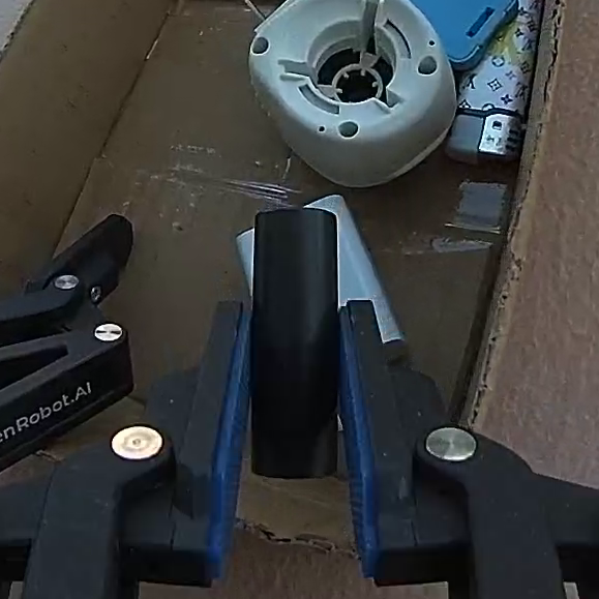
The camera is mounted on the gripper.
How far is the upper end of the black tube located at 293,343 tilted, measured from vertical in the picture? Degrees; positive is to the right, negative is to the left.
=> 0
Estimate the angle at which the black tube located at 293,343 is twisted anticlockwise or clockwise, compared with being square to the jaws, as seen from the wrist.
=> 0°
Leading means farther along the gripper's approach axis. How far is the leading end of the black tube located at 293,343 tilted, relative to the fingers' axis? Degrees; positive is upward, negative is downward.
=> 59
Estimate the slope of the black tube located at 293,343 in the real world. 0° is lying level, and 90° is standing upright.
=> 11°
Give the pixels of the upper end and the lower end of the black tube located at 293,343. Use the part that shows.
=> 294,208 and 292,477
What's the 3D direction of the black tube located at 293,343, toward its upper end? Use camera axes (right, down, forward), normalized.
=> [0.01, -1.00, 0.06]
